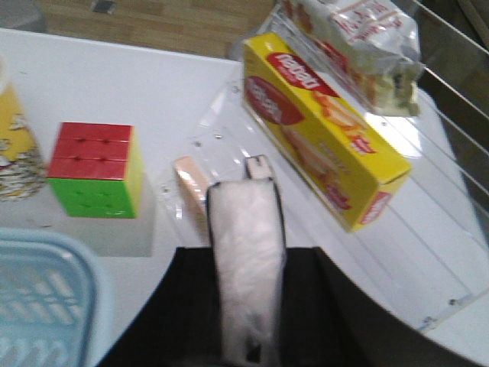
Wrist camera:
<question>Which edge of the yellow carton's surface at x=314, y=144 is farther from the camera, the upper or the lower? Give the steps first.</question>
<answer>Normal (right, down, forward): [-0.84, 0.41, -0.35]
Result: Lower</answer>
